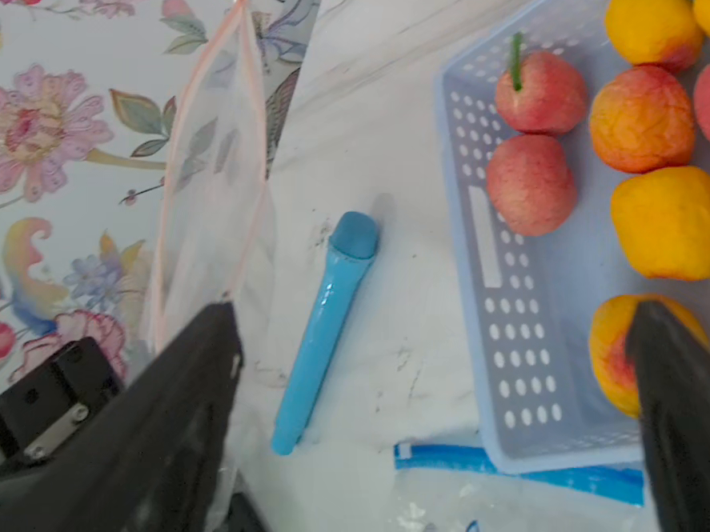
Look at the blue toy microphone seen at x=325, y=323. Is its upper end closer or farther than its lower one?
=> Closer
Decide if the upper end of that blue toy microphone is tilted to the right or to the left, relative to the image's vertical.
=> Right
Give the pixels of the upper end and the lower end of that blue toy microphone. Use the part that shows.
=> x=363, y=213 and x=279, y=455
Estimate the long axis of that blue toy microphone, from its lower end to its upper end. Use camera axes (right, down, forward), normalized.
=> [0.31, -0.84, -0.45]
